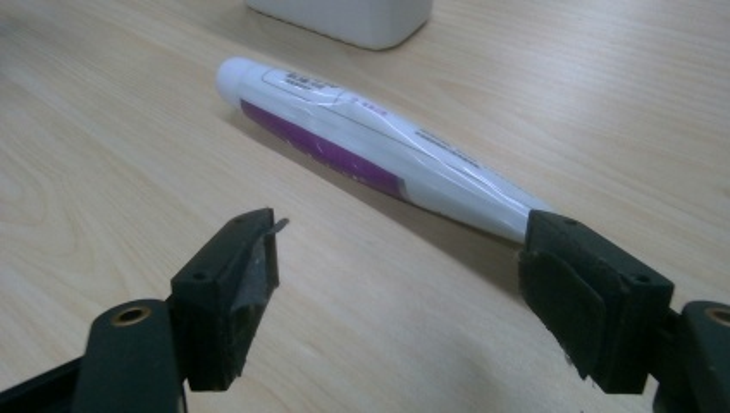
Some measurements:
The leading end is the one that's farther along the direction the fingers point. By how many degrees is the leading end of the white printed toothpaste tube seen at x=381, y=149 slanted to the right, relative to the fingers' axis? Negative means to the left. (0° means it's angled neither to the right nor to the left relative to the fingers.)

-56

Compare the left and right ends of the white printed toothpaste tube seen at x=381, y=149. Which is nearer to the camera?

the right end

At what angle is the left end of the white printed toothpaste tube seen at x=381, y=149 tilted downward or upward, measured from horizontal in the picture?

26 degrees upward

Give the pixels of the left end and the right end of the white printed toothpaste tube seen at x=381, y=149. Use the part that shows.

x=218, y=72 and x=540, y=226

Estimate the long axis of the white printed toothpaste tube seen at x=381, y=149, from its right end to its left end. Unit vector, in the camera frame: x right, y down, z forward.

(-0.79, -0.45, 0.41)

